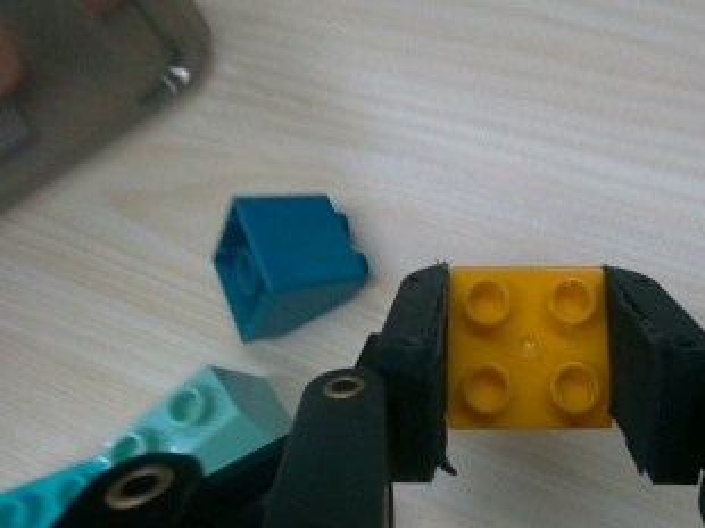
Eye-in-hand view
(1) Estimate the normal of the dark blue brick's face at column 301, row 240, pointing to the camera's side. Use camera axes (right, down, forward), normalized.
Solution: (0.36, -0.55, -0.75)
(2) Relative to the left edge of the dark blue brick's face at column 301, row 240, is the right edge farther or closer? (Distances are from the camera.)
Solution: farther
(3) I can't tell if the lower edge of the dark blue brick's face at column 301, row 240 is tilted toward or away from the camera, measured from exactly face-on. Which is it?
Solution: toward the camera
